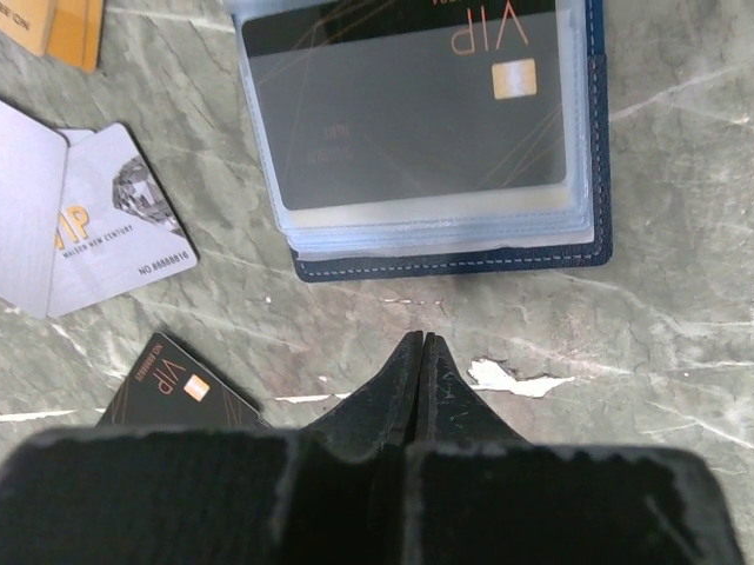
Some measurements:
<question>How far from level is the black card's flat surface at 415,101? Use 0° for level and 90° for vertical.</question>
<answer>1 degree</answer>
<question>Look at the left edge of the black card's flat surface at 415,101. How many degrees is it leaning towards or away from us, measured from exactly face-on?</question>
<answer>away by 16 degrees</answer>
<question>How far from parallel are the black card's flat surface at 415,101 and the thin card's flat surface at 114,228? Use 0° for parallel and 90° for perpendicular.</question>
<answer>1 degree</answer>
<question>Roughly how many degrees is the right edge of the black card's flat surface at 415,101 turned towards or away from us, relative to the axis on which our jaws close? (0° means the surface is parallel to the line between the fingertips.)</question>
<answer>towards by 12 degrees</answer>
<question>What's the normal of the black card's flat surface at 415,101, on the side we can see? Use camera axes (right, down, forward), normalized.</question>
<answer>(-0.34, 0.36, -0.87)</answer>
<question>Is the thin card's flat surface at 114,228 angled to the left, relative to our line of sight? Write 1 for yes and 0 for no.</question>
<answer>1</answer>
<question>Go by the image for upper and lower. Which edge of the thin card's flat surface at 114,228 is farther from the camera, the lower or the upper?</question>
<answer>lower</answer>
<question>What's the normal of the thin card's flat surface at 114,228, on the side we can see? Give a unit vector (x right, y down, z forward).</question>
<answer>(-0.34, 0.38, -0.86)</answer>
